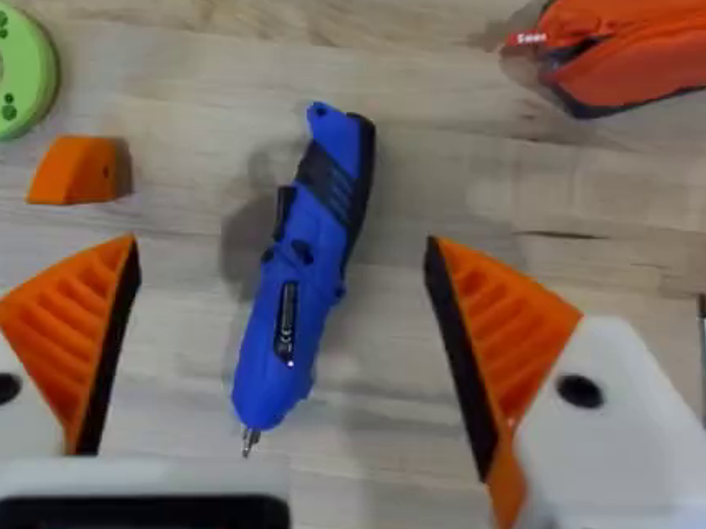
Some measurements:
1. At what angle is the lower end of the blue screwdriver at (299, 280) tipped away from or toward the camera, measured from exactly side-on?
away by 7°
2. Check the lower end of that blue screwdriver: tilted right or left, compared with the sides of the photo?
left
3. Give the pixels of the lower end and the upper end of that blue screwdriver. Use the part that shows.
(245, 457) and (350, 111)
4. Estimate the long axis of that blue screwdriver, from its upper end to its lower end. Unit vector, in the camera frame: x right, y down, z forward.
x=-0.29, y=0.95, z=0.06
